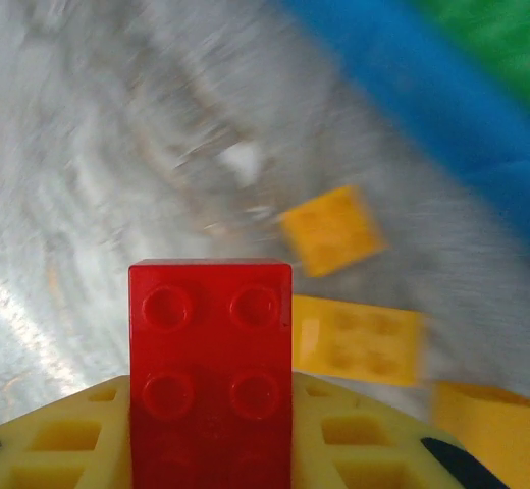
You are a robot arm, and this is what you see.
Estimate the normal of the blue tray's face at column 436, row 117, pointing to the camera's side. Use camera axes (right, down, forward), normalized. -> (-0.72, 0.68, -0.15)
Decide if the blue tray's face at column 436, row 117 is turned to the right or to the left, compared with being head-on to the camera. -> left
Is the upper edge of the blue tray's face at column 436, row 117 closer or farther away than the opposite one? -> closer
